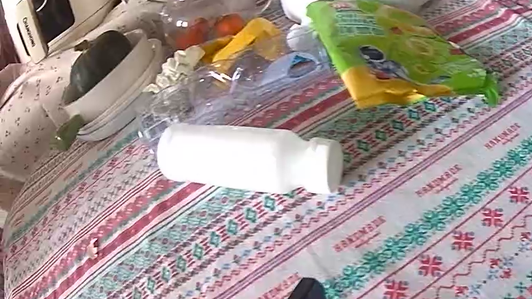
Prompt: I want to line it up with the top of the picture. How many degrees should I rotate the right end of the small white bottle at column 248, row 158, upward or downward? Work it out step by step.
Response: Ends: right column 342, row 169; left column 156, row 149
Result: turn it 6° upward

